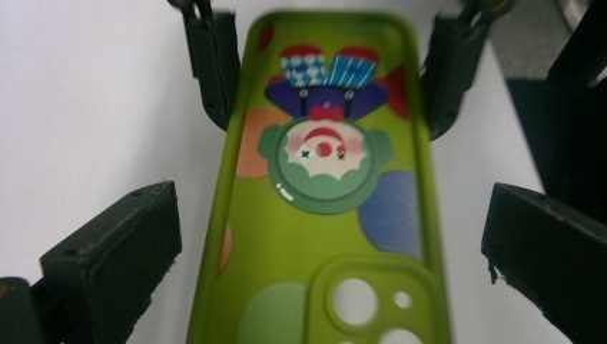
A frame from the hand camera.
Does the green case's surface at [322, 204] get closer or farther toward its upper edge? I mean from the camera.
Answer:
farther
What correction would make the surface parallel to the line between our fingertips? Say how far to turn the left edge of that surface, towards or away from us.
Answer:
turn it towards us by 2°
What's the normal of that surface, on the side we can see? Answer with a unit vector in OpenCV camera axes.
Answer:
[-0.03, -0.41, -0.91]
